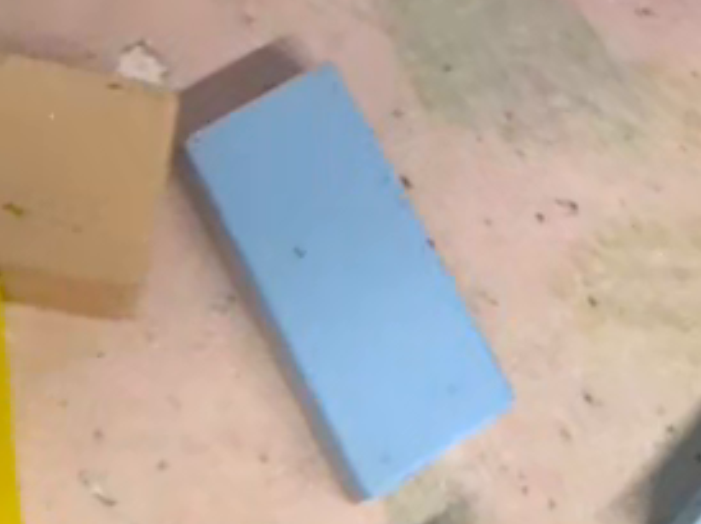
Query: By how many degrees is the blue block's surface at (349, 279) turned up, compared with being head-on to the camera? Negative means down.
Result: 11
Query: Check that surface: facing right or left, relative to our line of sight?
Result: right
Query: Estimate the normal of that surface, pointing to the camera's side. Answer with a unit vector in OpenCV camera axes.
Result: (0.20, -0.19, -0.96)
